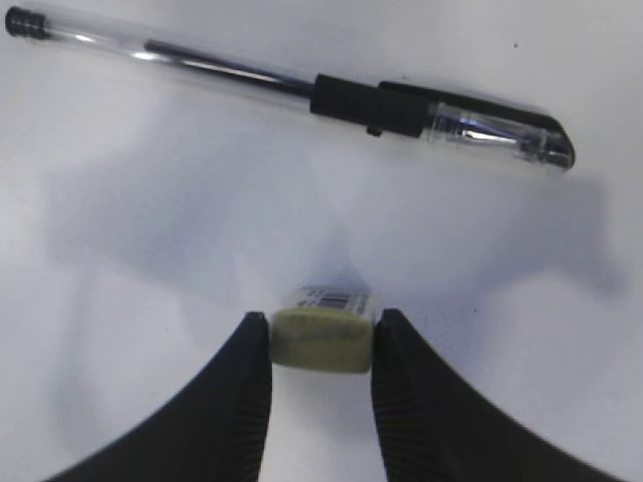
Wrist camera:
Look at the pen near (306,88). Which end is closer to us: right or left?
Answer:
Right.
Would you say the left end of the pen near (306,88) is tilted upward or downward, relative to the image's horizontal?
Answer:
Up.
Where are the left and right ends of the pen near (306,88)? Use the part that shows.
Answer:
(5,14) and (577,153)
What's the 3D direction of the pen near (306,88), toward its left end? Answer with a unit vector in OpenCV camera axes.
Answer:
x=-0.96, y=-0.27, z=0.12
